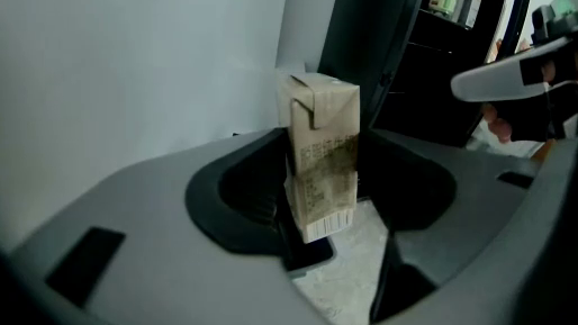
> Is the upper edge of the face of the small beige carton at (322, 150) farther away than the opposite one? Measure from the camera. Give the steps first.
Normal (right, down, forward): (0.15, 0.56, -0.82)
Result: No.
